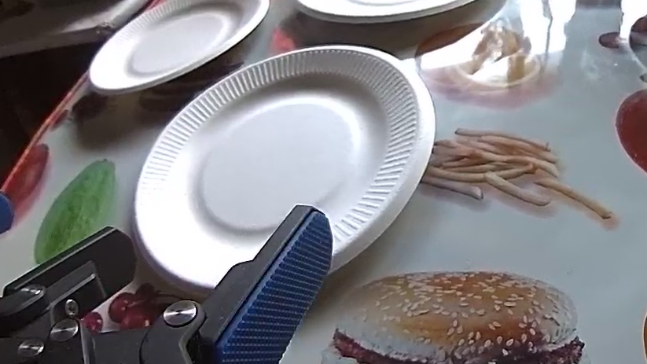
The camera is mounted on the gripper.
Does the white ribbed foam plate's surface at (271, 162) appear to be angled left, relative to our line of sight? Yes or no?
Yes.
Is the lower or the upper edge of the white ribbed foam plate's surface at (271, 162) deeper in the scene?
Upper.
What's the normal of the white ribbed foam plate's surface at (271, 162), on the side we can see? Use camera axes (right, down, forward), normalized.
(-0.34, -0.63, -0.70)
